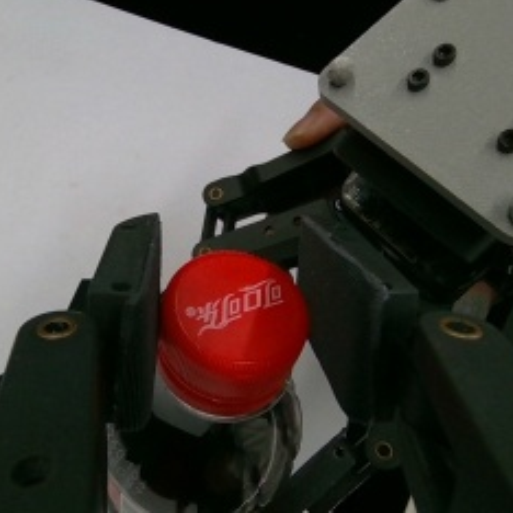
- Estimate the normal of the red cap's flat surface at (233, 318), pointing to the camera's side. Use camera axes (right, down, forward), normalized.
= x=0.17, y=-0.52, z=-0.84
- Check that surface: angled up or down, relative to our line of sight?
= Up.
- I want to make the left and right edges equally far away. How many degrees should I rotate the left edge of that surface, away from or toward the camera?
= Turn it away from the camera by 8 deg.
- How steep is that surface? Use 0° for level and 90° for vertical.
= 7 deg.
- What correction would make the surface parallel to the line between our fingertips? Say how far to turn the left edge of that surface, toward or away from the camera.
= Turn it away from the camera by 4 deg.
